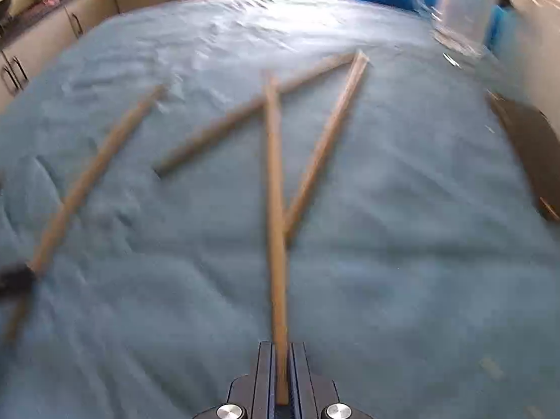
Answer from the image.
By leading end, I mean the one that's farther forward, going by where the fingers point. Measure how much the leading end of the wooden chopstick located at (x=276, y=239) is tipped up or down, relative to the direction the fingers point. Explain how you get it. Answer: Ends: upper (x=270, y=74); lower (x=282, y=404)
Axis, lower to upper (right, down, forward): [-0.04, -0.80, 0.60]
Fingers: [-0.01, -0.06, 1.00]
Result: 50° up.
